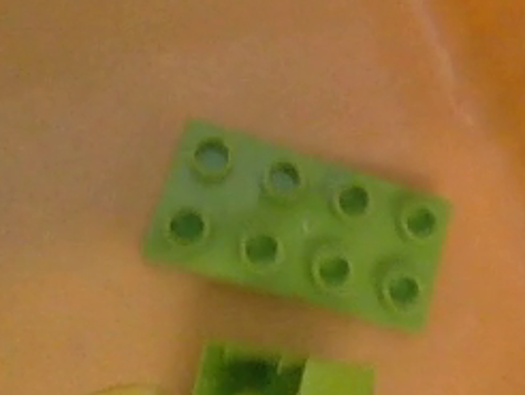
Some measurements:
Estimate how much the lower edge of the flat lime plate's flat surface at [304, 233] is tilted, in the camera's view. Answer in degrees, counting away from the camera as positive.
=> -3
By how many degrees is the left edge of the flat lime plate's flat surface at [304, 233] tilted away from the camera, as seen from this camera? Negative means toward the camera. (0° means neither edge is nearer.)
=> -8
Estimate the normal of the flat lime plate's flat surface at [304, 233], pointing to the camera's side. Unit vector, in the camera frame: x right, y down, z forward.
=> x=0.08, y=-0.09, z=-0.99
